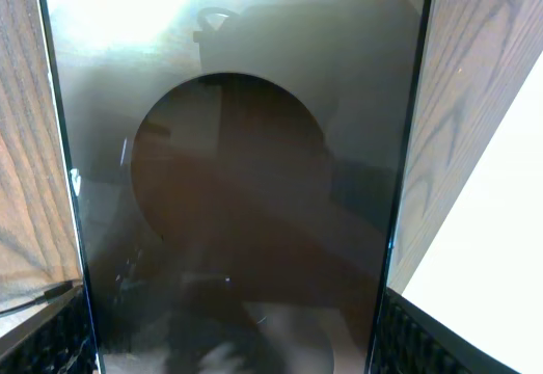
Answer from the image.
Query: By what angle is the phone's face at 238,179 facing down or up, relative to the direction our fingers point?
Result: up by 7 degrees
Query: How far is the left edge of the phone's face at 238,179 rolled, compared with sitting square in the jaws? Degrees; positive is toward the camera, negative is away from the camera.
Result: 0
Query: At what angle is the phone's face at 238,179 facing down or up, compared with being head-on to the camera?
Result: down by 18 degrees
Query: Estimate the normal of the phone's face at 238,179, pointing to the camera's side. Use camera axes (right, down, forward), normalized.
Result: x=0.09, y=0.33, z=-0.94
